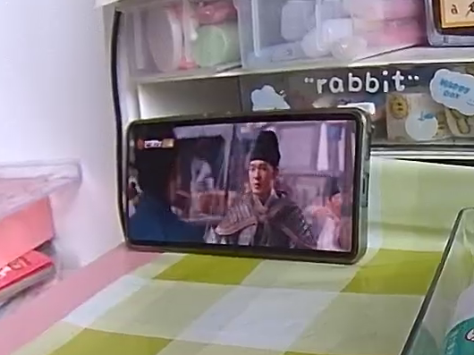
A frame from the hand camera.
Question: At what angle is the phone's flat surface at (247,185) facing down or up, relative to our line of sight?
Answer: down by 3°

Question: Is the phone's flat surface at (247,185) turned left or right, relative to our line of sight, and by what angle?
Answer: left by 35°

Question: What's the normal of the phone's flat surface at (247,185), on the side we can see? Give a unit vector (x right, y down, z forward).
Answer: x=-0.58, y=0.03, z=-0.81

